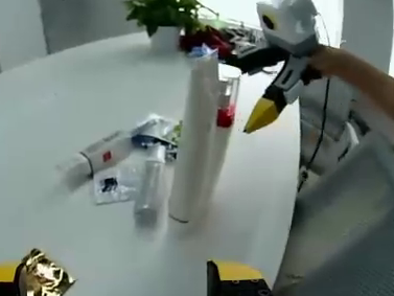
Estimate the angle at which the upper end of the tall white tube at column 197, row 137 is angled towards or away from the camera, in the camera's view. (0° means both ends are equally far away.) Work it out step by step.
Ends: upper column 207, row 51; lower column 179, row 221
Axis, lower to upper (right, down, forward): (0.15, -0.81, -0.57)
Result: towards by 38 degrees
